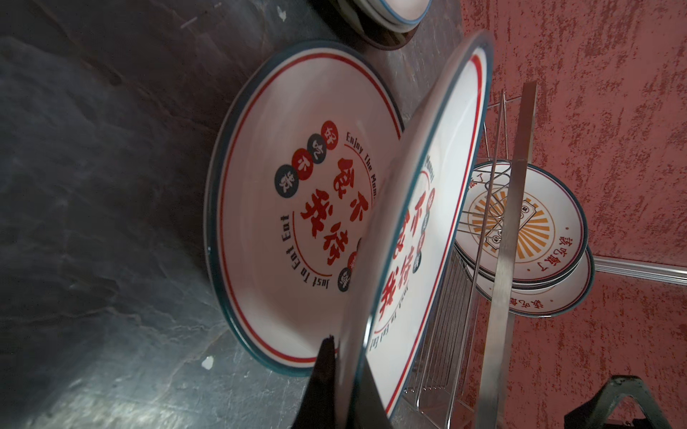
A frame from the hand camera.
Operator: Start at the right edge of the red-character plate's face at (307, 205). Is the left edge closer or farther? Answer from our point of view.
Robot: Closer
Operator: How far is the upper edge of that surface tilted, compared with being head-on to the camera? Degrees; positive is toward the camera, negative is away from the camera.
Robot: 6
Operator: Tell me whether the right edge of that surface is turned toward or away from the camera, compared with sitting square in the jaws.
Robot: Away
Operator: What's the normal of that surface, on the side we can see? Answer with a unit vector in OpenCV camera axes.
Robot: [0.80, 0.09, -0.60]
